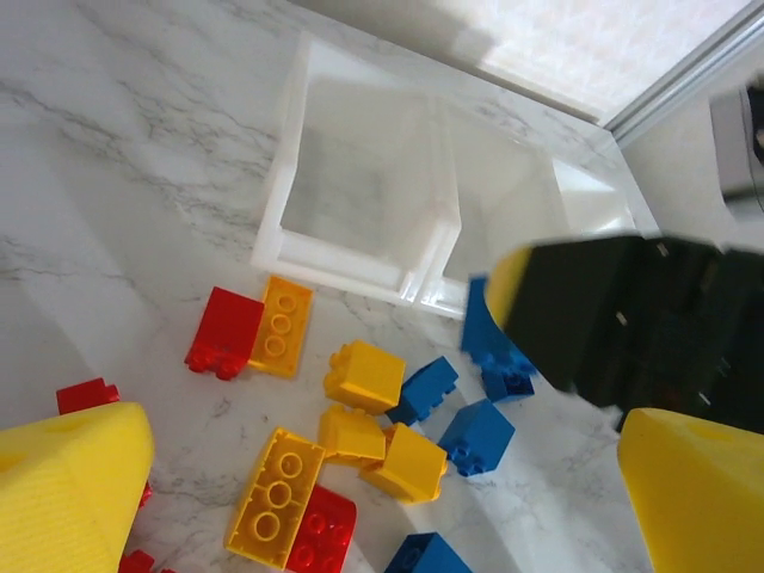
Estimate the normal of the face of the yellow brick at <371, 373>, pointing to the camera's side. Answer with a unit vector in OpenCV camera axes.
x=0.48, y=-0.42, z=-0.77
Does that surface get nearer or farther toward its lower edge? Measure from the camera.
nearer
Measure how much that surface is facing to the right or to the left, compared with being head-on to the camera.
right by 28 degrees
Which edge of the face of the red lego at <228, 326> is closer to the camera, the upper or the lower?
lower
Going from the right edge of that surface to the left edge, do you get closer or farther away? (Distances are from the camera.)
closer
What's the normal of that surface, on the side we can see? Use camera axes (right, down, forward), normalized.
x=0.48, y=-0.45, z=-0.76
